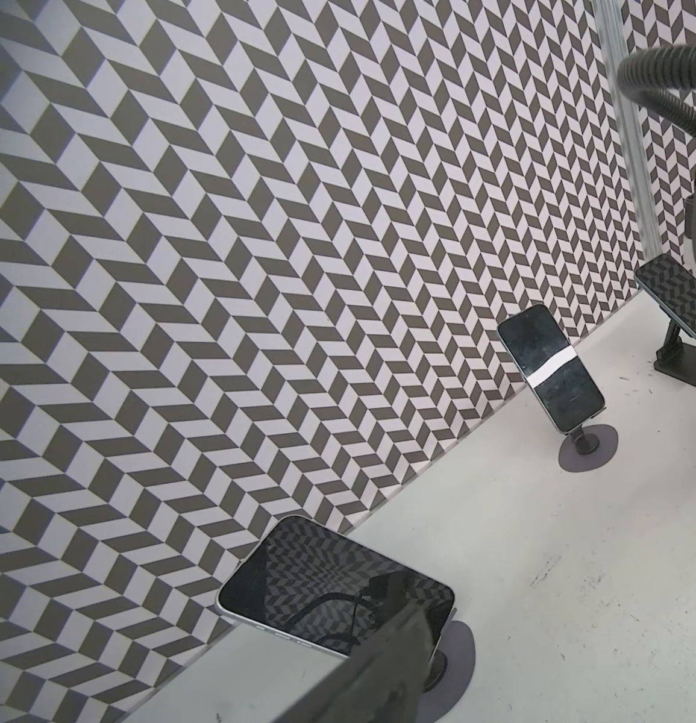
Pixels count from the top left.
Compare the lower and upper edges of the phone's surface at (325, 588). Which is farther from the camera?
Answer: Upper.
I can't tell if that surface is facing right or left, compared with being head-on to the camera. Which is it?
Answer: Right.
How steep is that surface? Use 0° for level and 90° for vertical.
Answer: 54°.
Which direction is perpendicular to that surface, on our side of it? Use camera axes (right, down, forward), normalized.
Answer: x=0.23, y=-0.60, z=-0.76
